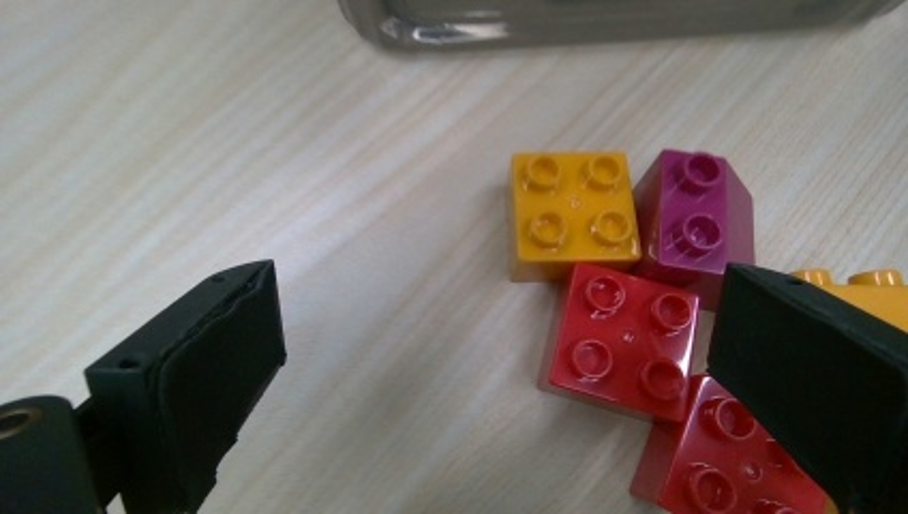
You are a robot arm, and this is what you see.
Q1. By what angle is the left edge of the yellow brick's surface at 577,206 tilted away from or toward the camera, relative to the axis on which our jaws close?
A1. Away by 3 degrees

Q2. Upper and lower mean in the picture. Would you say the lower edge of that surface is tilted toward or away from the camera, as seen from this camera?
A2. Toward

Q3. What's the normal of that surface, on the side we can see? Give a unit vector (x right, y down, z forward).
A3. [-0.05, -0.31, -0.95]

